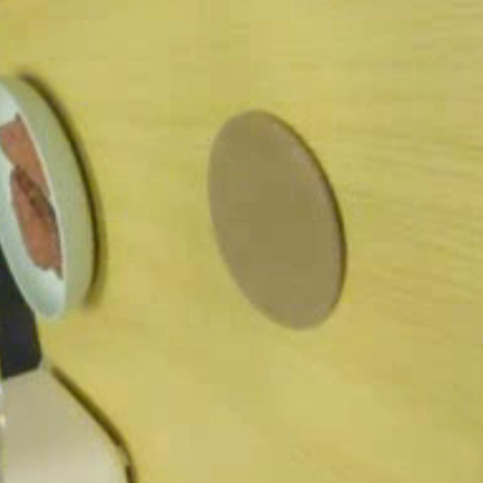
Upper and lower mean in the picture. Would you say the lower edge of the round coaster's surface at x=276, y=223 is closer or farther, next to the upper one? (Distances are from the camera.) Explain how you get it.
Normal (right, down, forward): x=-0.88, y=0.16, z=-0.46
Result: Farther

